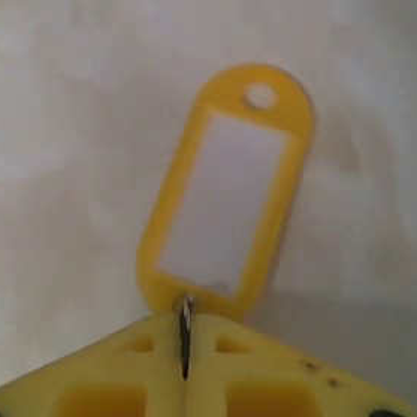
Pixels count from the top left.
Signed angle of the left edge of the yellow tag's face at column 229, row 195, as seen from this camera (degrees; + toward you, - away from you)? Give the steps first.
Normal (right, down, forward): x=-0.10, y=-0.16, z=-0.98
Result: -4

